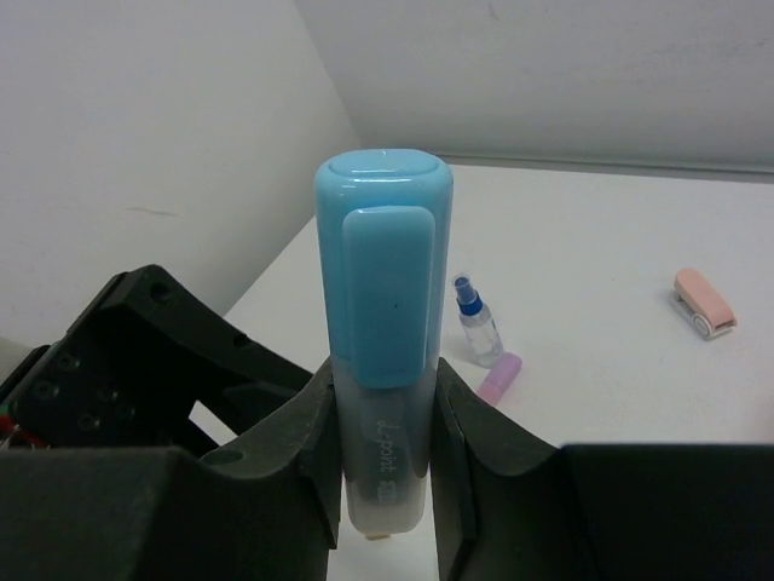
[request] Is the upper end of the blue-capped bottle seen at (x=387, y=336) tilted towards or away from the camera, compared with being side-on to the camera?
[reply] towards
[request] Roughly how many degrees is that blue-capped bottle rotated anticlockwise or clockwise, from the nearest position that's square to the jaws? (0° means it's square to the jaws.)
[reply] 1 degree clockwise
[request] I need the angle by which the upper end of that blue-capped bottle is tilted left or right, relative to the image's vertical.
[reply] 0 degrees
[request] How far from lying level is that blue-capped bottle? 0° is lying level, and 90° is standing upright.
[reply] 67 degrees
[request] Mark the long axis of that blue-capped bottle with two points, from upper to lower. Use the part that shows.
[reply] (x=387, y=150) and (x=386, y=534)
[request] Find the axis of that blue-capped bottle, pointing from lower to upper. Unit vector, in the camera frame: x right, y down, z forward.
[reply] [0.00, -0.78, -0.62]
